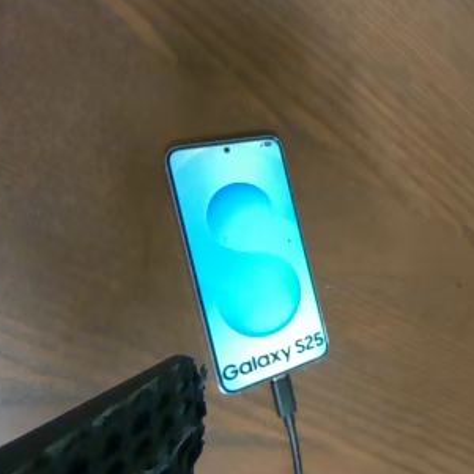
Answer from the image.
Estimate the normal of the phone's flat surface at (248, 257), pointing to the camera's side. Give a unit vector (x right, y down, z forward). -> [0.25, -0.05, -0.97]
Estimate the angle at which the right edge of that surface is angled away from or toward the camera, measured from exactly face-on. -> away by 15 deg
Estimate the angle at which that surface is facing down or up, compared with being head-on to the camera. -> up by 1 deg
